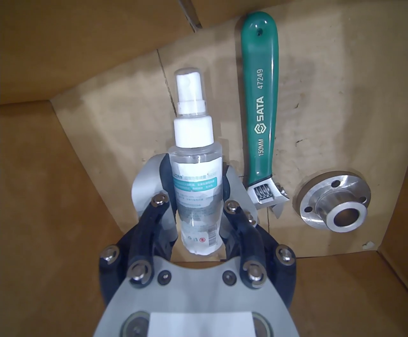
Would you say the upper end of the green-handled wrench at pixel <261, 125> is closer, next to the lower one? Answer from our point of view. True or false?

True.

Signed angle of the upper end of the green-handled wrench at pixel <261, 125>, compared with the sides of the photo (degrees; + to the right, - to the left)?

-3

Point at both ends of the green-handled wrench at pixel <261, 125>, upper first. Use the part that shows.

<253, 12> and <264, 216>

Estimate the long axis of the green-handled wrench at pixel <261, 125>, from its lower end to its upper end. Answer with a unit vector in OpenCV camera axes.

x=-0.19, y=-0.89, z=-0.41

